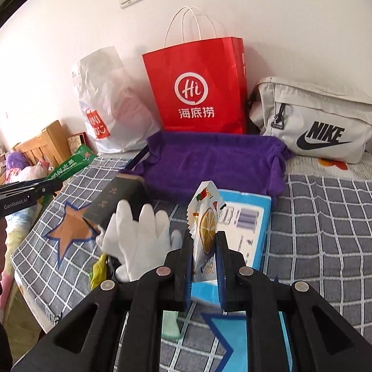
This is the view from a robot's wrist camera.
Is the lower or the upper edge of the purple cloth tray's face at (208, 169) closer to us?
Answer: The lower edge
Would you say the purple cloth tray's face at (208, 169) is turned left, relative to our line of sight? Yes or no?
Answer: Yes
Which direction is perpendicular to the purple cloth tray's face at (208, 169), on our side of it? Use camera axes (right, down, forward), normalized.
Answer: (-0.21, -0.71, -0.67)
